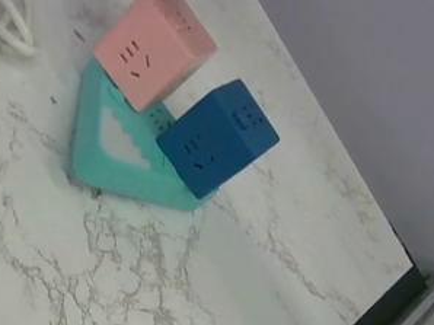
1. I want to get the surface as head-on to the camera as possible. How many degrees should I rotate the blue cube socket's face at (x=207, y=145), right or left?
Turn it right by 25°
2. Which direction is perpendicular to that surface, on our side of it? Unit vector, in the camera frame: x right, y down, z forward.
(-0.40, 0.25, -0.88)
